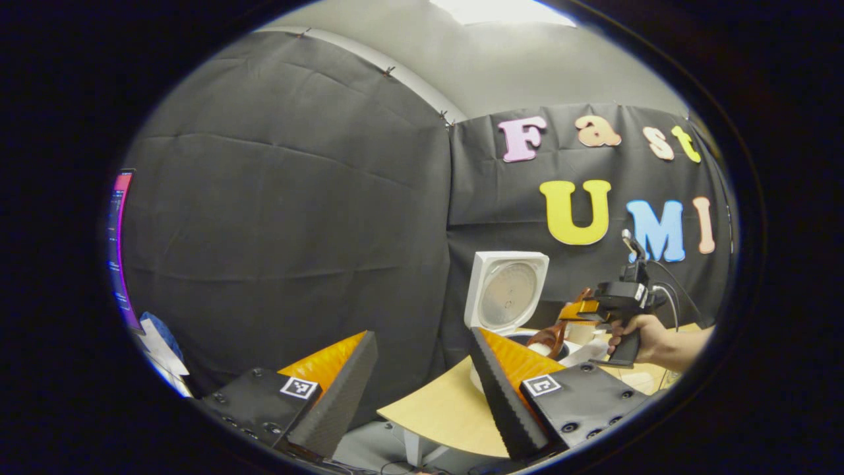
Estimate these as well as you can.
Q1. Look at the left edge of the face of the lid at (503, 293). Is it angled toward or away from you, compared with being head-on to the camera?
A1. toward

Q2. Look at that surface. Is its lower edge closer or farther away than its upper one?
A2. farther away

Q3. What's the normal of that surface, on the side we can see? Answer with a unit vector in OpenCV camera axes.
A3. (0.32, 0.23, -0.92)

